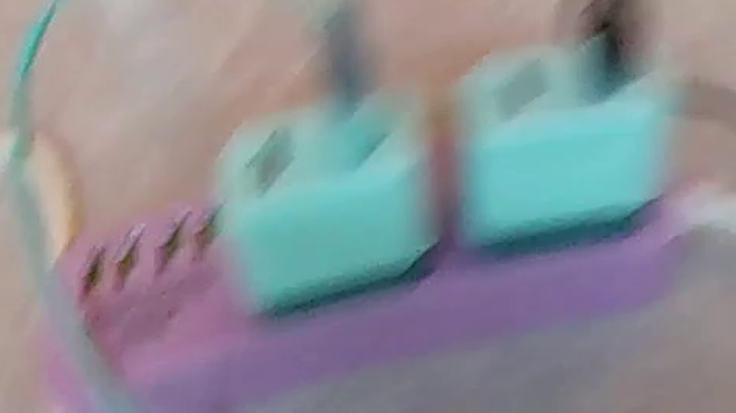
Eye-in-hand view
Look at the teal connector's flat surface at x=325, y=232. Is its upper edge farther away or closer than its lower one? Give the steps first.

Normal (right, down, forward): x=0.14, y=0.75, z=-0.65
Result: Closer.

